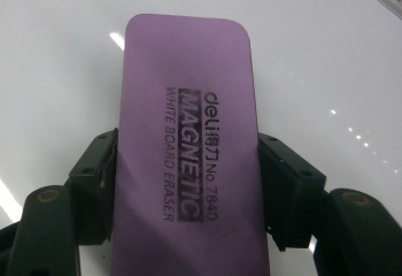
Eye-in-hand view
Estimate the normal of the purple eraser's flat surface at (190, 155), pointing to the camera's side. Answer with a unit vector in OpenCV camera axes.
(0.23, -0.22, -0.95)
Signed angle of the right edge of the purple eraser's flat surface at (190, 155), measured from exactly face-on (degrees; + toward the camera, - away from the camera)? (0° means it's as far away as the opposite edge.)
-11
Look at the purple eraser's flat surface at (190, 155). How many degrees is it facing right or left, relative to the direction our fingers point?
4° right.
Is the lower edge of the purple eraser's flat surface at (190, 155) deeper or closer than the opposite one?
Closer.
